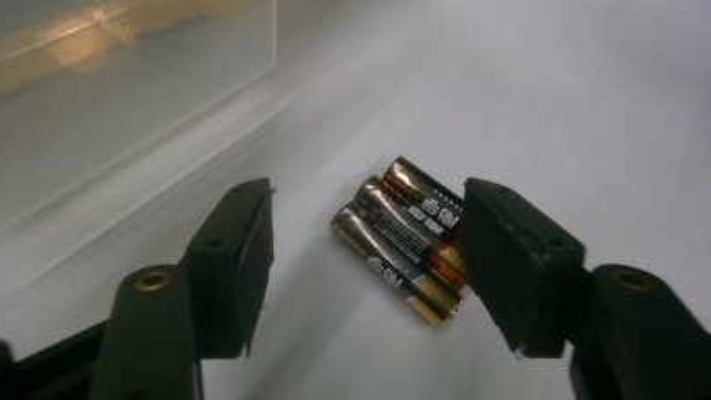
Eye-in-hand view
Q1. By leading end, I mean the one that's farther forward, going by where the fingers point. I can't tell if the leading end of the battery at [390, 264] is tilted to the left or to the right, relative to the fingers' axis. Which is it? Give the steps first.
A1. Ends: left [336, 214]; right [449, 318]
Axis, right to left (right, down, forward): (-0.72, -0.64, 0.28)
Fingers: (-0.06, -0.34, 0.94)
Result: Left

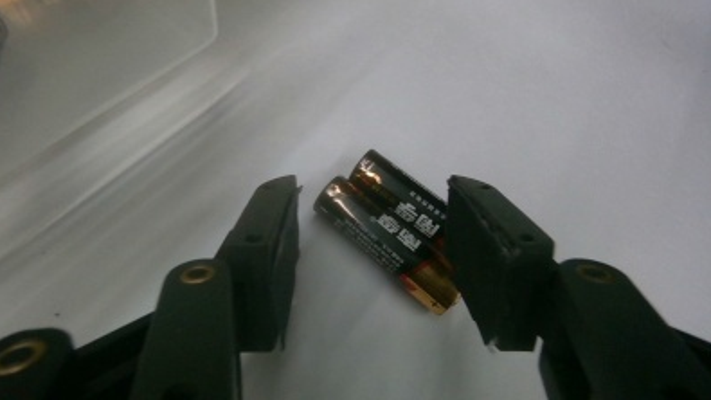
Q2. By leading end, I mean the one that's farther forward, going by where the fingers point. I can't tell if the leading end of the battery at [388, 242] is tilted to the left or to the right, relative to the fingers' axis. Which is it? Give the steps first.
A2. Ends: left [325, 188]; right [456, 302]
Axis, right to left (right, down, forward): (-0.75, -0.65, 0.13)
Fingers: (-0.05, -0.34, 0.94)
Result: Left

